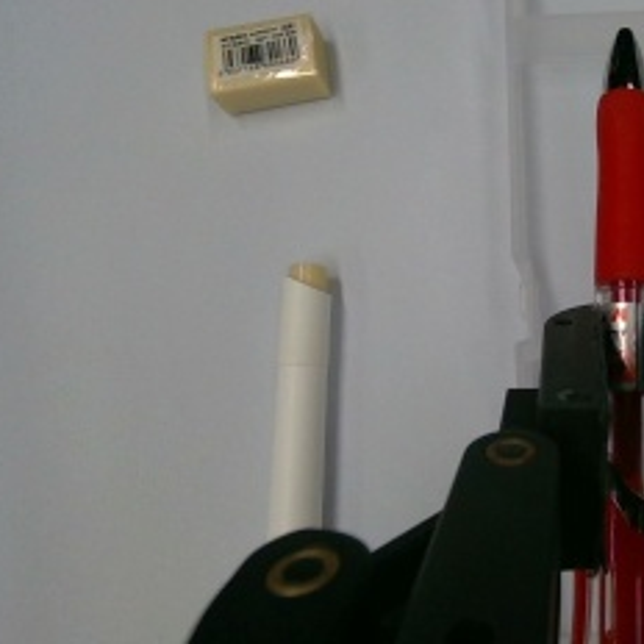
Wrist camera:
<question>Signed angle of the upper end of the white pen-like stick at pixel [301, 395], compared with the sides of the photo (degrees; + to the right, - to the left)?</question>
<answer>3</answer>
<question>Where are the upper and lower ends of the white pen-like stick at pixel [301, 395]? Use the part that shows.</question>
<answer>[307, 264] and [295, 535]</answer>
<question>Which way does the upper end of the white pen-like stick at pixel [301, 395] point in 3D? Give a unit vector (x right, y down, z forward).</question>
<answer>[0.04, -0.98, 0.17]</answer>
